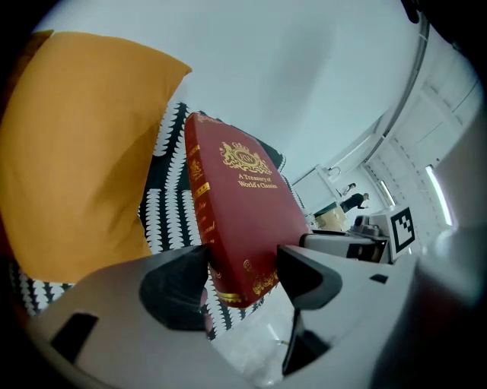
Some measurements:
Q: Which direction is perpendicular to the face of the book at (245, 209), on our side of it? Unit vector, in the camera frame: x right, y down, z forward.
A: [0.57, -0.52, -0.64]
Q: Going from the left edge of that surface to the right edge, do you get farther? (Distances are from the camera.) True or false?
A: true
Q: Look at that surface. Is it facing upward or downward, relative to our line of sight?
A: upward
